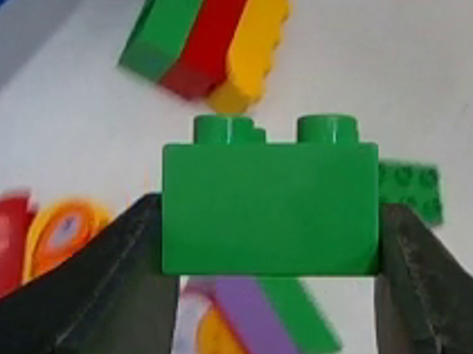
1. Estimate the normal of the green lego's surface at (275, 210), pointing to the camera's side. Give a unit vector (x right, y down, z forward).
[-0.13, -0.08, -0.99]
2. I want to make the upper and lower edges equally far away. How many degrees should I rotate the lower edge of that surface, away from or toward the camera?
Turn it away from the camera by 2°
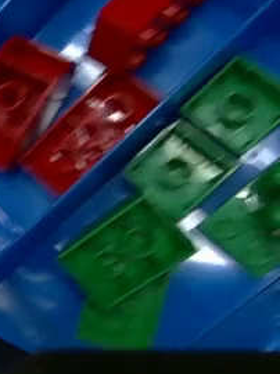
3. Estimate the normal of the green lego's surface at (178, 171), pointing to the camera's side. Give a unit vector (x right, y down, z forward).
[0.06, -0.05, -1.00]
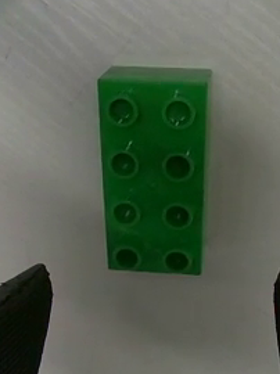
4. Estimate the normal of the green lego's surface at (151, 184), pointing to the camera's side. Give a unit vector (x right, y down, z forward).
[-0.13, 0.39, -0.91]
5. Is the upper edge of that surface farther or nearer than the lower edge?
Nearer
